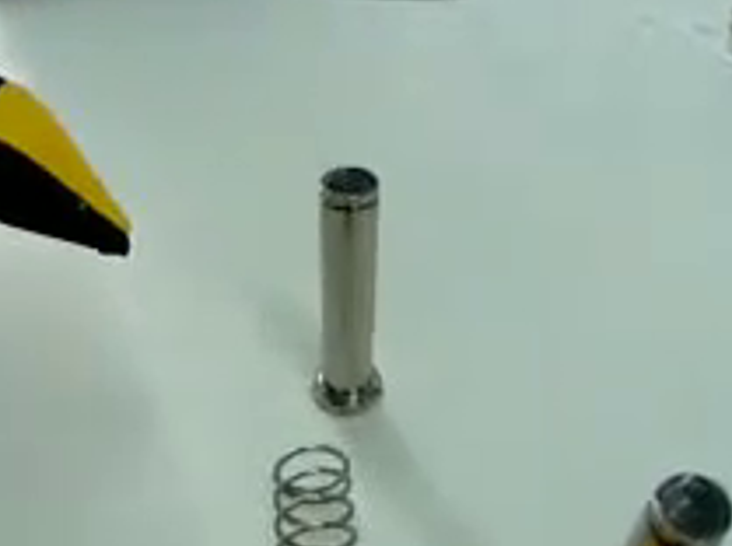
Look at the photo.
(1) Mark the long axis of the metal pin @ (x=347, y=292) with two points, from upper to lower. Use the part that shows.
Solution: (x=348, y=169) and (x=347, y=414)
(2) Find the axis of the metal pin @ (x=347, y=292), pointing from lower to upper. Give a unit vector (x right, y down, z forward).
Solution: (0.02, -0.77, -0.64)
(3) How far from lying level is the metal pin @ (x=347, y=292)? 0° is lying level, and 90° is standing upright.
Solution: 89°
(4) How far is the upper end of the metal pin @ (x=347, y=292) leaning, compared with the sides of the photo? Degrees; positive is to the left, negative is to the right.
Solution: 0
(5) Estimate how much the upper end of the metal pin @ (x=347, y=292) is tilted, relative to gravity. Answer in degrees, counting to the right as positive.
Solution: -1
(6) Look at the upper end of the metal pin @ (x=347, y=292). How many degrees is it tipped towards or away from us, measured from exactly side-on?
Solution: towards us by 42°
